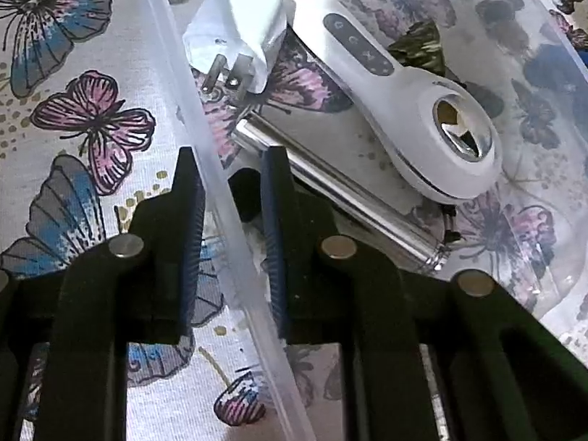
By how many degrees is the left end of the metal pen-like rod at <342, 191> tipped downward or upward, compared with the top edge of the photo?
up by 36 degrees
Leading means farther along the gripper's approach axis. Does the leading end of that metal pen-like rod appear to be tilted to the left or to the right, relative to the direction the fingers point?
left
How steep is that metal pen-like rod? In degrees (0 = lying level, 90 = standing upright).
5 degrees
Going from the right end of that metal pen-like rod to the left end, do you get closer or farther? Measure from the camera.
closer
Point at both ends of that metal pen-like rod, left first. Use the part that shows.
<242, 116> and <443, 262>
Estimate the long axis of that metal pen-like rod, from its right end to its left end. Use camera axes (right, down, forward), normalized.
[-0.79, -0.59, -0.15]
